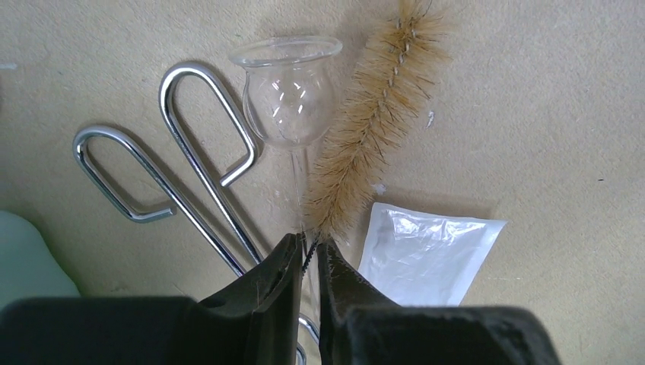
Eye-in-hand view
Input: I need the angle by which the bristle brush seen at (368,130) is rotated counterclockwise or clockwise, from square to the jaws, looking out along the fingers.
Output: clockwise by 21 degrees
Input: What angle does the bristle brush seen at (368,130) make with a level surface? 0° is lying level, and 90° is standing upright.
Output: 1 degree
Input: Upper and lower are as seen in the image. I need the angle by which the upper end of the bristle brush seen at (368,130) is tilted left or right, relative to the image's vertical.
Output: right by 24 degrees
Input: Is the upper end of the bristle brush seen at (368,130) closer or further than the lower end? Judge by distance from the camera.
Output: closer
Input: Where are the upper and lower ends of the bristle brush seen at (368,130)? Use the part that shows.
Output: (424,0) and (319,241)
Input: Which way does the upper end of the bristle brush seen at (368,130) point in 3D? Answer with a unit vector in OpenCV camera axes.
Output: x=0.33, y=-0.84, z=-0.44
